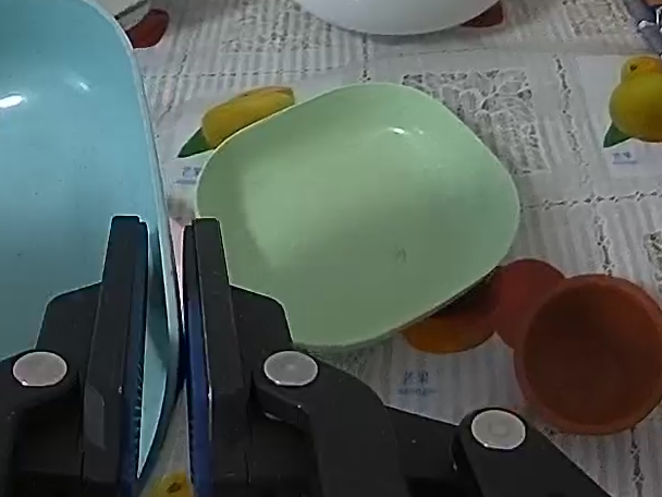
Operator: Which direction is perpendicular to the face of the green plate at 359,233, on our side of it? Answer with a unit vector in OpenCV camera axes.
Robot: [-0.07, -0.57, -0.82]
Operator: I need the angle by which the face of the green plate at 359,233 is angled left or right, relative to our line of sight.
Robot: 3 degrees left
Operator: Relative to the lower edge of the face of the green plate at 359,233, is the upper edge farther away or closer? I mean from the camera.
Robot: farther away
